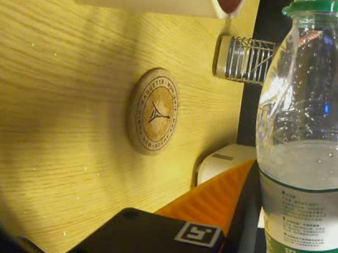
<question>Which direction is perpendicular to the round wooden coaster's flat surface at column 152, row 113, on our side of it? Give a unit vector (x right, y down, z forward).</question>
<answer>[0.86, 0.13, -0.48]</answer>
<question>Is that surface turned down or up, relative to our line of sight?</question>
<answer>Down</answer>
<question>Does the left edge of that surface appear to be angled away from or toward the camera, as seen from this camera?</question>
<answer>Toward</answer>
